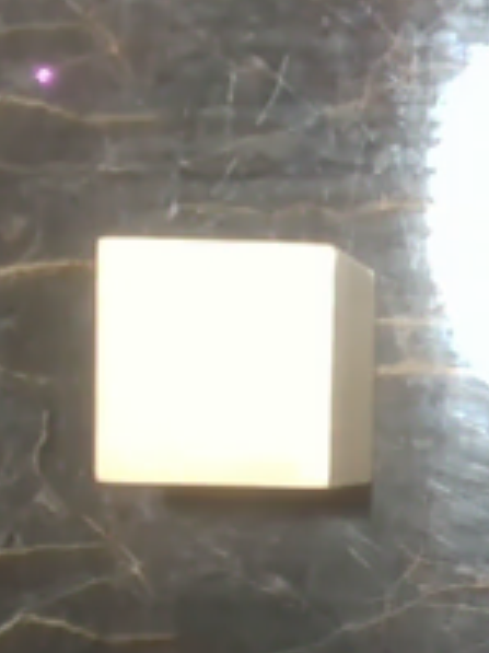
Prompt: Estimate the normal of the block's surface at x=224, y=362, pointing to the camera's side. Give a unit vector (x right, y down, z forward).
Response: [-0.27, -0.10, -0.96]

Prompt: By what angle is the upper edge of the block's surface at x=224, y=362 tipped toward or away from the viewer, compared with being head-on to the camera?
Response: 4° away

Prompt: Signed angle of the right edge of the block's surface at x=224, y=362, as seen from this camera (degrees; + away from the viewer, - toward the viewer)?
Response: -17

